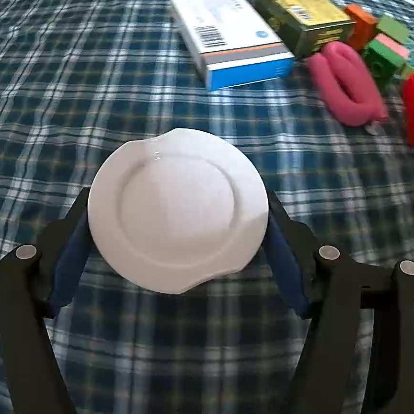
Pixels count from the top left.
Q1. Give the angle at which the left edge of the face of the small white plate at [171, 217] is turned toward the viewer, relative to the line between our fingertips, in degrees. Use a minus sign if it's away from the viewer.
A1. 0

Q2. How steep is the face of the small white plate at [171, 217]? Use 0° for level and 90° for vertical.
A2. 3 degrees

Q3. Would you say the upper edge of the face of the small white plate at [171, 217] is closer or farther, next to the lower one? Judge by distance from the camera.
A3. Farther

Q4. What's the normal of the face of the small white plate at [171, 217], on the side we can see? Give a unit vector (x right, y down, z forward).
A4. [0.10, -0.31, -0.94]

